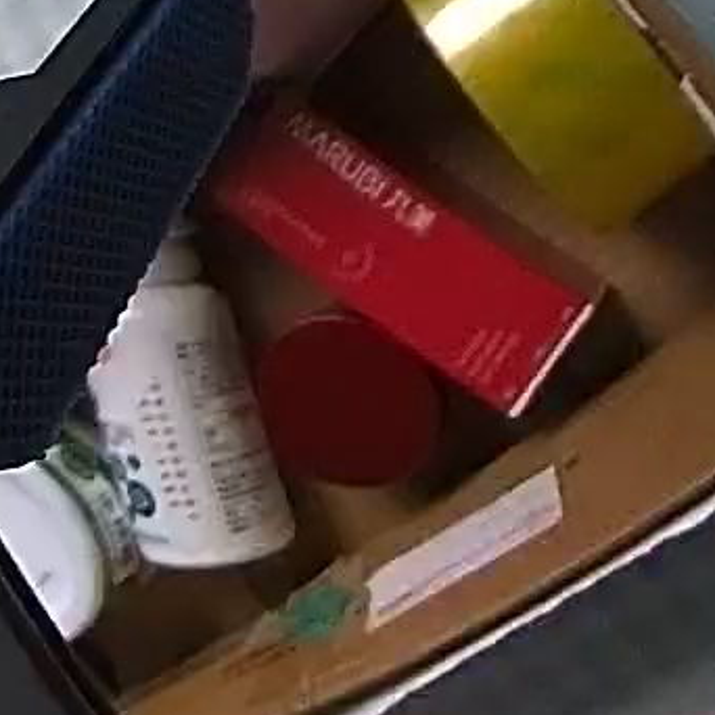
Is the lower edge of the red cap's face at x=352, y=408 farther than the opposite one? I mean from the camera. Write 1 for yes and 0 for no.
1

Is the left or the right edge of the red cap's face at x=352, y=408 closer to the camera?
The right edge.

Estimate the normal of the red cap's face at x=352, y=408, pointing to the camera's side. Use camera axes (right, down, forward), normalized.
(-0.26, 0.23, -0.94)

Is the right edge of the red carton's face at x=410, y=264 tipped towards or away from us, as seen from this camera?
Towards us.

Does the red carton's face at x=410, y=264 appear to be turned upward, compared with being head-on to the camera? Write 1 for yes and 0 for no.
0

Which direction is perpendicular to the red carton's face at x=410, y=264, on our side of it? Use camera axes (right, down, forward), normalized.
(-0.27, 0.22, -0.94)

